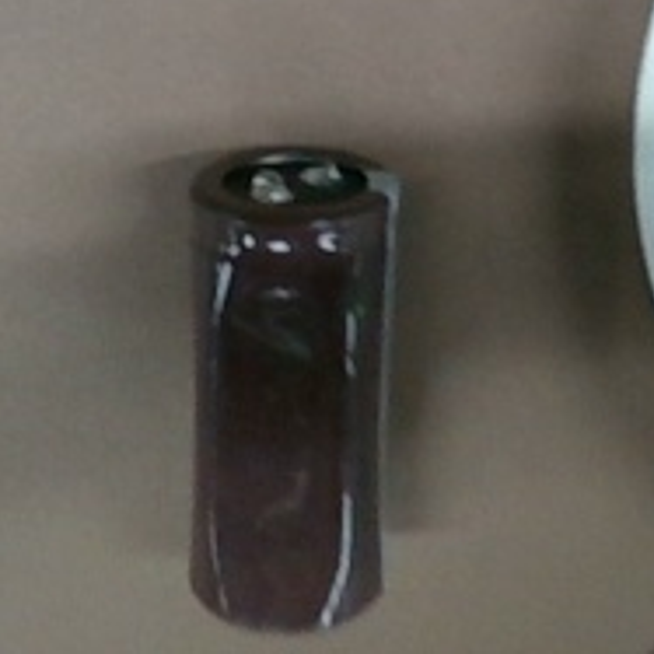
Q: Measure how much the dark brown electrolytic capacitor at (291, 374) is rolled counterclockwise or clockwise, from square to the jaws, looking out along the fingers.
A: CW by 3°
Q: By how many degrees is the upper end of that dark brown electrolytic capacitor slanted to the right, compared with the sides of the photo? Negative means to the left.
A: 1
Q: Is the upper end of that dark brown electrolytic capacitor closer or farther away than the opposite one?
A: closer
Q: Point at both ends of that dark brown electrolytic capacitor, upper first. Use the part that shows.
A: (296, 148) and (285, 628)
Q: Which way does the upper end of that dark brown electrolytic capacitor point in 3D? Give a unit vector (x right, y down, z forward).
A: x=0.02, y=-0.91, z=-0.42
